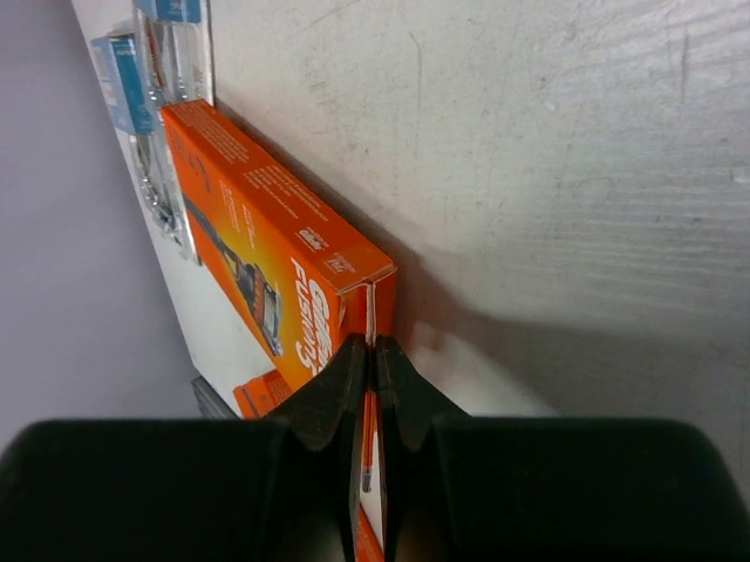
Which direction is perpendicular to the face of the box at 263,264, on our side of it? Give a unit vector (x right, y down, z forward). x=-0.81, y=0.34, z=-0.48
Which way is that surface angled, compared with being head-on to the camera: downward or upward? down
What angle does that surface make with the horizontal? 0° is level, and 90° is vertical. 2°
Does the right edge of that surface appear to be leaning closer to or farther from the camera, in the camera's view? closer
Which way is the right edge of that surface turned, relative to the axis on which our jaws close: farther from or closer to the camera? closer
